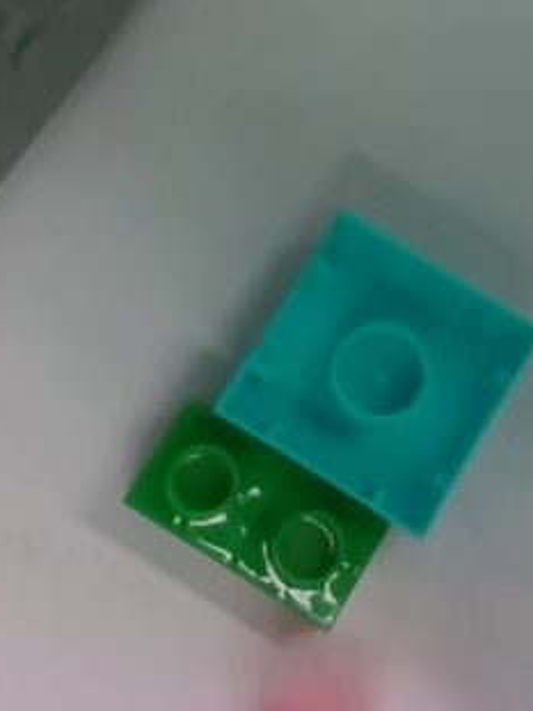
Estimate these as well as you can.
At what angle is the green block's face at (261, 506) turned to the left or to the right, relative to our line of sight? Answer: 1 deg left
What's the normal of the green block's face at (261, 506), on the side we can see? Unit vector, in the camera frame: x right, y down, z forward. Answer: [-0.01, -0.13, -0.99]
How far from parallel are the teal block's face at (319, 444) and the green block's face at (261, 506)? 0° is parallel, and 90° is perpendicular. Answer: 6 deg
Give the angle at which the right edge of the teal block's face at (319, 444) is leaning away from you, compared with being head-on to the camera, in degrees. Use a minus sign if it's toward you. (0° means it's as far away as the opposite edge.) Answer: 7
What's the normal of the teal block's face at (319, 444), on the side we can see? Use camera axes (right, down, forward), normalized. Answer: [0.08, -0.17, -0.98]
